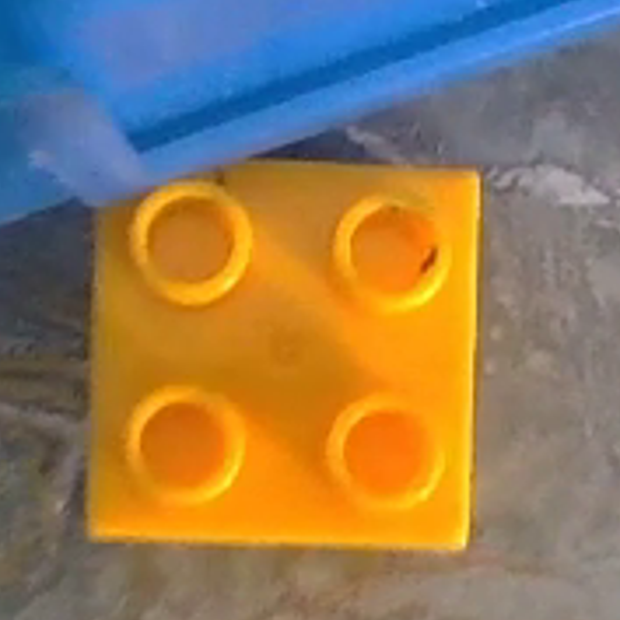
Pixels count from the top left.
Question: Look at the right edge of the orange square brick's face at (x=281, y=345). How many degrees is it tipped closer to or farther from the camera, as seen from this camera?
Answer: 3 degrees farther

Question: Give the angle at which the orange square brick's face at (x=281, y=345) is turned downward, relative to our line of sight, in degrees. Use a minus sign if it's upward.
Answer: -5

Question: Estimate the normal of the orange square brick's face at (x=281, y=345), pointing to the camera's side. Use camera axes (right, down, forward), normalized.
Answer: [0.06, -0.11, -0.99]

